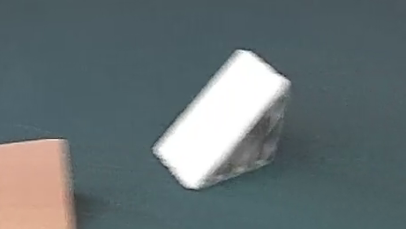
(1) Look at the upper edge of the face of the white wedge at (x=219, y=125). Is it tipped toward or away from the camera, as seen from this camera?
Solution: Away.
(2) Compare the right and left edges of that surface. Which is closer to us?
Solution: Right.
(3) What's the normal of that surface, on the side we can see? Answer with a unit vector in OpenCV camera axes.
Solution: (-0.50, -0.36, -0.79)
